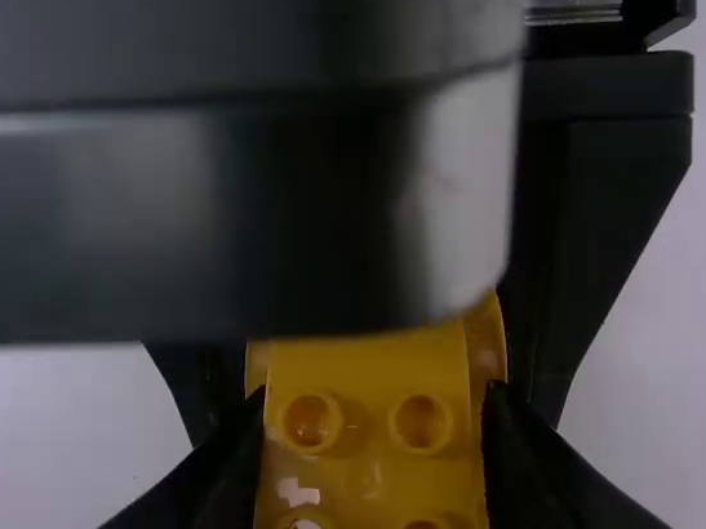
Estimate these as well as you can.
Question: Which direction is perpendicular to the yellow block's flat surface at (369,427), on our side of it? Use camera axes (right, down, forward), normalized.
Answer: (-0.10, -0.27, -0.96)

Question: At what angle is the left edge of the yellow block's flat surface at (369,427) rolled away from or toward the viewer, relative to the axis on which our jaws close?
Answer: away by 2 deg

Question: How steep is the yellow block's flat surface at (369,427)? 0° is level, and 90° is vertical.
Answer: 3 deg

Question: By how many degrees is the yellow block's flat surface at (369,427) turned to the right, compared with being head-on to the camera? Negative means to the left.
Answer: -4

